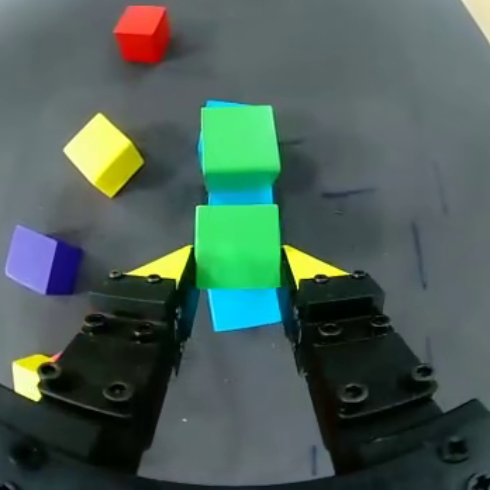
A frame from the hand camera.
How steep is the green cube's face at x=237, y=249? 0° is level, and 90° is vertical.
2°.
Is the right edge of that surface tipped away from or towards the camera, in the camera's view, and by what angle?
Away from the camera by 1°.
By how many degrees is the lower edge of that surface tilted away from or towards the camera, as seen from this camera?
Towards the camera by 6°.
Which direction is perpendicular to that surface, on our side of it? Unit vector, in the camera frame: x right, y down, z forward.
(0.04, -0.12, -0.99)
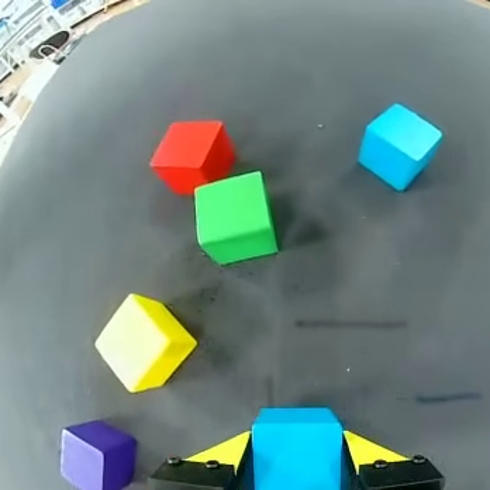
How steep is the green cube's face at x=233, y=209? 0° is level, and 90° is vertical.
1°.
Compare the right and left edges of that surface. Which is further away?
The left edge.
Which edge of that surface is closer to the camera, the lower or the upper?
The lower edge.
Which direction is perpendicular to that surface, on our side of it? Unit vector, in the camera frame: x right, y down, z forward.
(-0.20, -0.36, -0.91)
